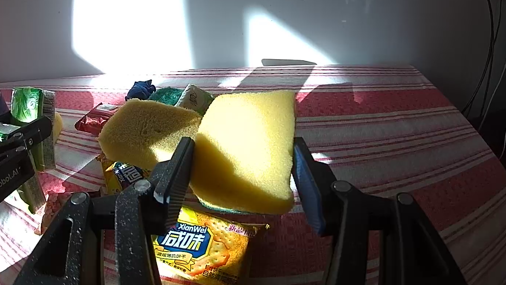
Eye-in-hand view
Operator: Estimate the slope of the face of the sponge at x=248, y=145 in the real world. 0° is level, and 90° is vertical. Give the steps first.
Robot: Normal (right, down, forward): [-0.10, -0.51, -0.86]
Up: [0.00, -0.70, -0.71]
Result: 15°
